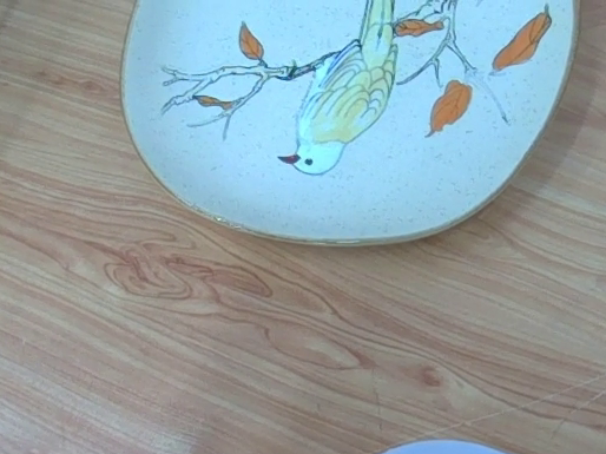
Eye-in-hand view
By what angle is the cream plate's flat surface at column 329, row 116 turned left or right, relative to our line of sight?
Left by 5 degrees

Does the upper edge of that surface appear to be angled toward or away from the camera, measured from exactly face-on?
Away from the camera

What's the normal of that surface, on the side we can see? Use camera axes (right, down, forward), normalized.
x=-0.09, y=-0.43, z=-0.90

